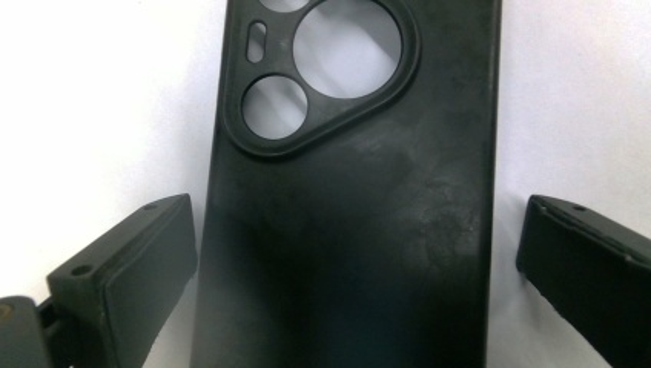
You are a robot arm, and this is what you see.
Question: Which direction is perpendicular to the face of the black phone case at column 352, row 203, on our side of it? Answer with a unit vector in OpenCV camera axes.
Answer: x=-0.09, y=-0.03, z=-1.00

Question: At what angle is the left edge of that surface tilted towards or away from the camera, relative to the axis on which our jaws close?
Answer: 6° away

